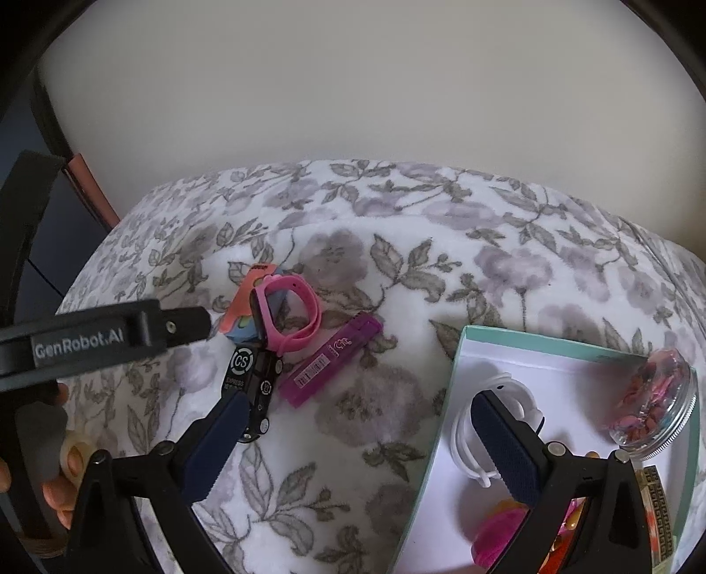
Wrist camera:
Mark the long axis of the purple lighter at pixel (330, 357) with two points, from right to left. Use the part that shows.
(373, 315) and (285, 399)
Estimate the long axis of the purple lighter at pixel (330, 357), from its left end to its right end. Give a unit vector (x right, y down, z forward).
x=0.70, y=-0.63, z=0.34
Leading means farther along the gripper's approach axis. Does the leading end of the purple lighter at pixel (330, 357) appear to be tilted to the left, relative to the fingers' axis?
no
